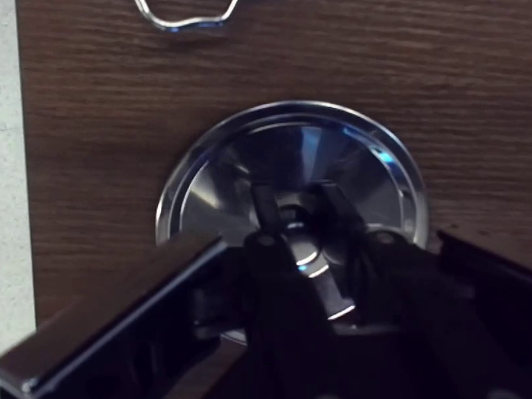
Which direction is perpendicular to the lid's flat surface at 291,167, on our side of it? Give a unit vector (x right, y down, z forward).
(0.03, 0.35, -0.94)
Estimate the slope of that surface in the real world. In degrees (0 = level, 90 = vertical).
1°
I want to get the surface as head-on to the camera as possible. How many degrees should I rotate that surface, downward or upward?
turn it upward by 16°
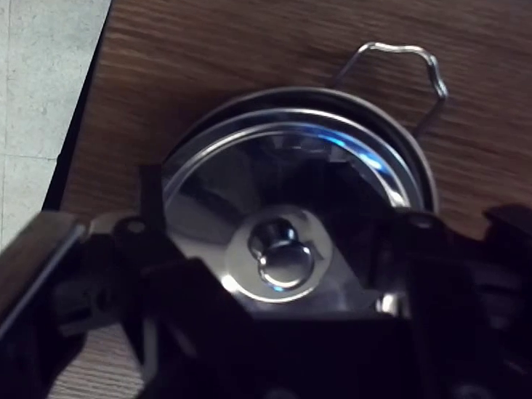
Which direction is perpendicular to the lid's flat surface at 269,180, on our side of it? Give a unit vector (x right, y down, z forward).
(0.09, 0.05, -0.99)
